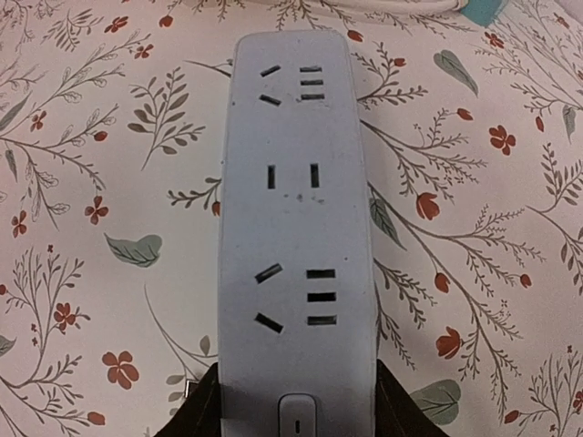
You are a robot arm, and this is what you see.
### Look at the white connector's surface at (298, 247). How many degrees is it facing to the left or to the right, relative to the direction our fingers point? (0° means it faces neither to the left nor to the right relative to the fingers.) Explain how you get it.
Normal (right, down, forward): x=-0.05, y=-0.26, z=-0.96
Fingers: x=0.00, y=-0.42, z=0.91
Result: to the left by 3°

